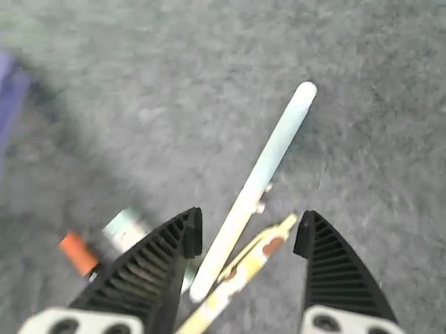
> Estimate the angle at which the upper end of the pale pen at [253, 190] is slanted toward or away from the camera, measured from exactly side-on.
away from the camera by 2 deg
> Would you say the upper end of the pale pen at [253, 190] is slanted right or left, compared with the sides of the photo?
right
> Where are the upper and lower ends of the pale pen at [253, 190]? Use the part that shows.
[312, 82] and [193, 301]
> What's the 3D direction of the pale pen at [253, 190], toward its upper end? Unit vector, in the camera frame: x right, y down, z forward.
x=0.48, y=-0.87, z=0.06
